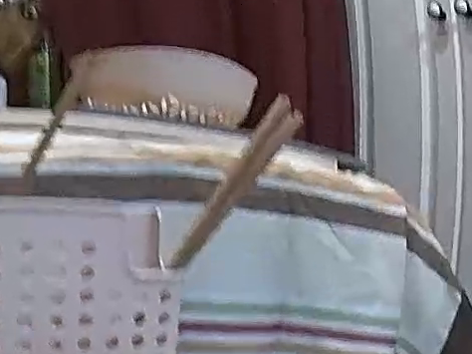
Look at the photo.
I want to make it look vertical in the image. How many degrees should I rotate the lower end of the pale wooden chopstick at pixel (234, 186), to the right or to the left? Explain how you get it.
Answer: Ends: lower (172, 271); upper (294, 102)
Result: Turn it 36 degrees to the right
